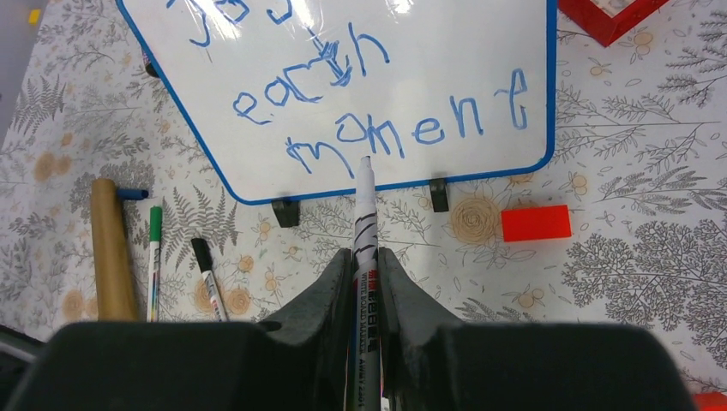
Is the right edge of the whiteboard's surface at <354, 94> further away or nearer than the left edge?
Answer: Nearer.
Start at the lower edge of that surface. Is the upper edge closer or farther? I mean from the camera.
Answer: Closer.
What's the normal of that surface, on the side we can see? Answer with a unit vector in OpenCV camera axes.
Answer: x=-0.21, y=0.62, z=-0.76
